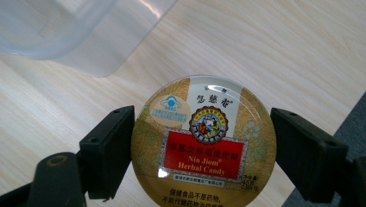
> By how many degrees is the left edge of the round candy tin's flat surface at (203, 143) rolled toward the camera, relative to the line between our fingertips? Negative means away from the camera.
-2
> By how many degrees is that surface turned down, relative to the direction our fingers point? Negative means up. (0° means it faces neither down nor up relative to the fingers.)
-17
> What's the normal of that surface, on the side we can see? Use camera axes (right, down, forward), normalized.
(-0.02, 0.02, -1.00)
